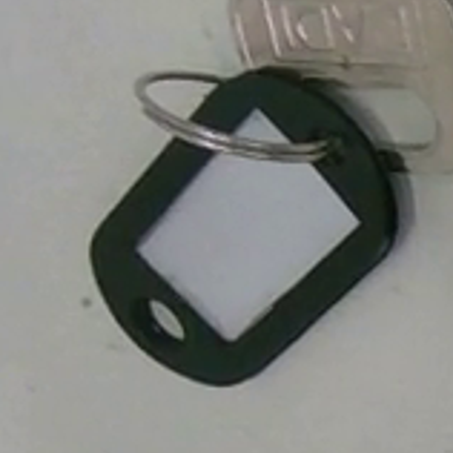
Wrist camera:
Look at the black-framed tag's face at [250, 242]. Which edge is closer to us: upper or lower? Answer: Upper.
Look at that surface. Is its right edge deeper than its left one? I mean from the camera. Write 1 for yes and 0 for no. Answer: 0
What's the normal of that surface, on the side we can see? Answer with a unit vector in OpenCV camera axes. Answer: [-0.64, 0.39, -0.66]
